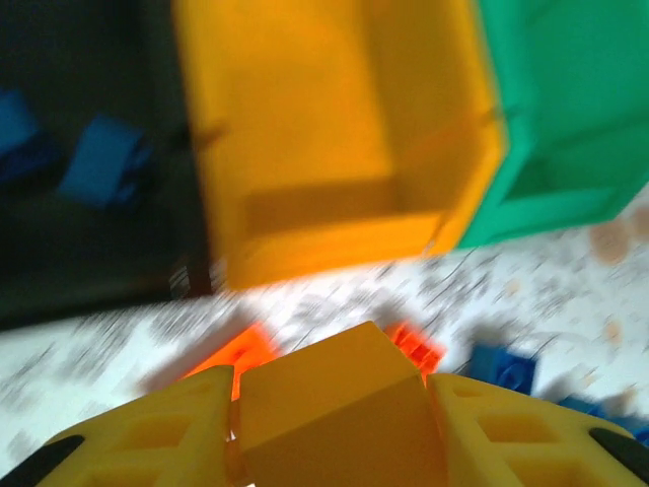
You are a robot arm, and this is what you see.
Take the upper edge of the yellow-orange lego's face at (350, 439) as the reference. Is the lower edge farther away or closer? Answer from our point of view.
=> Farther away.
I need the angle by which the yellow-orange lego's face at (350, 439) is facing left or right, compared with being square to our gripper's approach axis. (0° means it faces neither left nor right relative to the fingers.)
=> Right by 17 deg.
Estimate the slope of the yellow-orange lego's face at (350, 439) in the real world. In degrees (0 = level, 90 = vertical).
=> 10 deg.
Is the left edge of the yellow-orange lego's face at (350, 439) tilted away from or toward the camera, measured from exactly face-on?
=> Toward the camera.
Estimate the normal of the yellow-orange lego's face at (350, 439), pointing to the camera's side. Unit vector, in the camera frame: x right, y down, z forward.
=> x=0.26, y=0.13, z=-0.96
